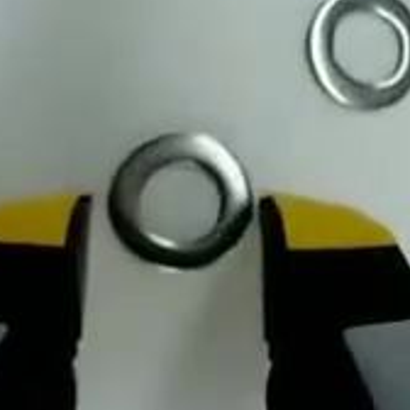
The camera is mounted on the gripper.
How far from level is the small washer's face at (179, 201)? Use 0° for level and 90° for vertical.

0°

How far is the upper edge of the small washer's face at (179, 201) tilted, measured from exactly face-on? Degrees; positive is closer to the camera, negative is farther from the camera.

3

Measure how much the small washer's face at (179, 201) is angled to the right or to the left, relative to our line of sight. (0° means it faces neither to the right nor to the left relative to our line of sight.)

1° to the right

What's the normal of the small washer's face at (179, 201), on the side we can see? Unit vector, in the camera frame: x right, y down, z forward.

(0.07, 0.07, -1.00)

